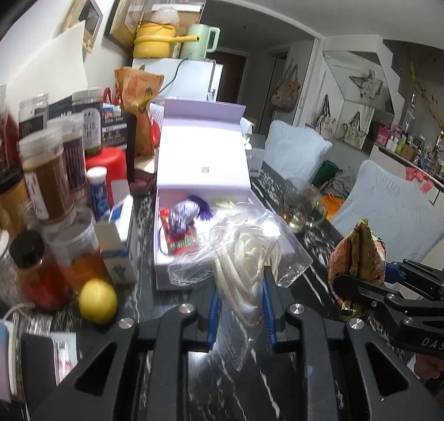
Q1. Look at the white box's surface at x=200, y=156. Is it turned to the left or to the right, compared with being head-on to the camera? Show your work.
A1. Normal (right, down, forward): [0.26, -0.33, -0.91]
Result: right

